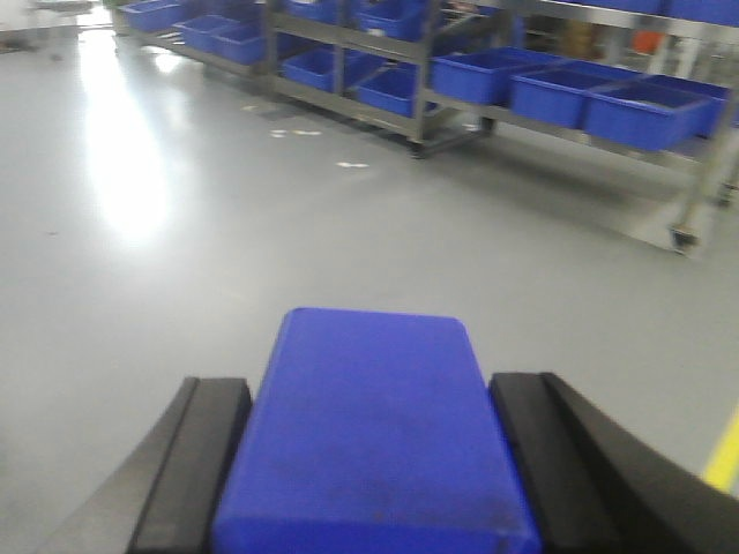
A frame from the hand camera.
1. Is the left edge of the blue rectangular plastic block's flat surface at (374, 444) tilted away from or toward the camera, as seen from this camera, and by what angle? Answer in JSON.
{"direction": "toward", "degrees": 3}
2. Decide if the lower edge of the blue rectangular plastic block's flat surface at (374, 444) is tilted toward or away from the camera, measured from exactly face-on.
Toward.
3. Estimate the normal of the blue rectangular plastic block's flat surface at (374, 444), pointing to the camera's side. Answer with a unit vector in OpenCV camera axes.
(0.04, -0.90, -0.42)
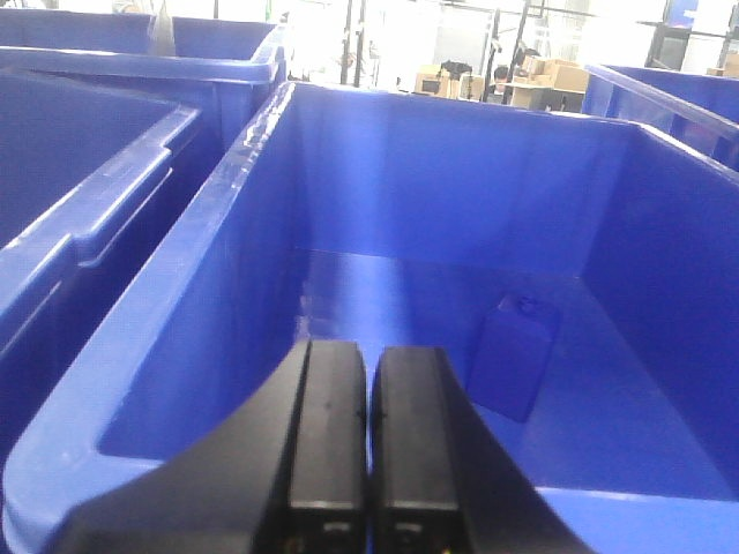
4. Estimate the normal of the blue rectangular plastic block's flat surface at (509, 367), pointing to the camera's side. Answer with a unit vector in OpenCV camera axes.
(-0.40, 0.45, -0.80)
